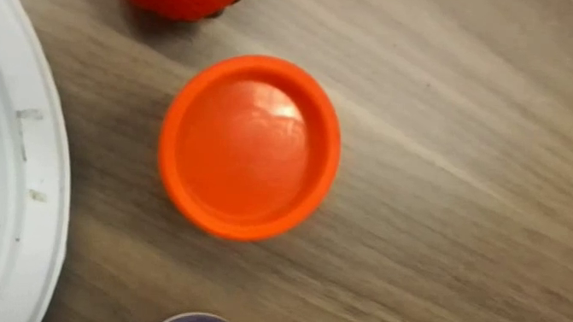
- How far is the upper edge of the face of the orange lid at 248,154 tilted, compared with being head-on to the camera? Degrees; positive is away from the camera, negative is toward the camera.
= -3
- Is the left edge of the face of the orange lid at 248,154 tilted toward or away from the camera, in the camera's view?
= toward the camera
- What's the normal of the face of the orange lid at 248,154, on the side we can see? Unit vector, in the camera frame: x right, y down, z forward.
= x=0.31, y=0.07, z=-0.95
